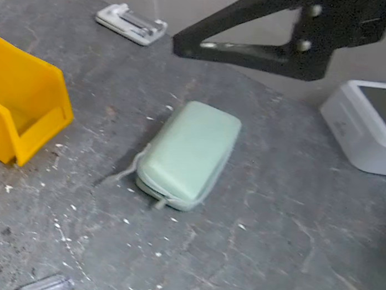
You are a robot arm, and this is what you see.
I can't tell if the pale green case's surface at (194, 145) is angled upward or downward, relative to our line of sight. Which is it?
upward
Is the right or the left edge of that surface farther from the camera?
the right edge
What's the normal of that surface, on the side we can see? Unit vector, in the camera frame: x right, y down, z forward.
[0.51, -0.67, -0.54]
